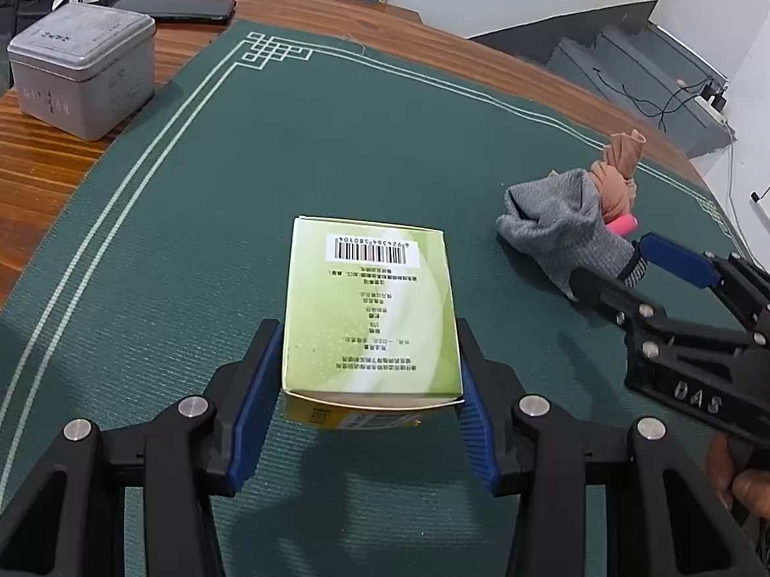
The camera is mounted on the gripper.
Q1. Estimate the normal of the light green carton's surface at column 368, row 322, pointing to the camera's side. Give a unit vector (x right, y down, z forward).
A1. (0.22, -0.43, -0.88)

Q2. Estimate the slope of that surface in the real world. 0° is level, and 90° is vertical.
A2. 10°.

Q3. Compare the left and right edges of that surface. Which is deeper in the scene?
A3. Right.

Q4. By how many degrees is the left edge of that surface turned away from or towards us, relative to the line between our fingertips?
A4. 9° towards.

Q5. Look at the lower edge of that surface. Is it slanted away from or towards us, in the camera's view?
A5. Towards.

